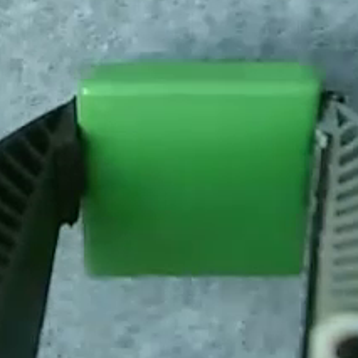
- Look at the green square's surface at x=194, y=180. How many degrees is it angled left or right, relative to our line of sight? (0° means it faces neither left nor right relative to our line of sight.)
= Right by 3 degrees.
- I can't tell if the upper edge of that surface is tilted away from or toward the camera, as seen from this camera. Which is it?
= Toward the camera.
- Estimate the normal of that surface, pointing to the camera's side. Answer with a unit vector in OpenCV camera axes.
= (0.03, 0.58, -0.82)
